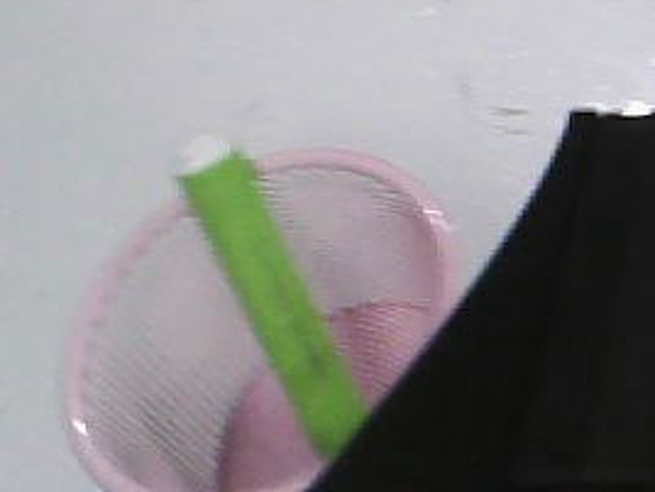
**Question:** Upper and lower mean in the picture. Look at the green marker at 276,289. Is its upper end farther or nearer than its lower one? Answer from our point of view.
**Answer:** nearer

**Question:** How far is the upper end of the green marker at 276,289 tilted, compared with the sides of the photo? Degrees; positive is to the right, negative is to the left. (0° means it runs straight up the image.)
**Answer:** -24

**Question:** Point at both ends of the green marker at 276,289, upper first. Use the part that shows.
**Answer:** 207,135 and 347,447

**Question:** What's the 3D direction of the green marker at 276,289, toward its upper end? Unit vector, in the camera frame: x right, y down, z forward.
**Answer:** x=-0.37, y=-0.80, z=-0.48

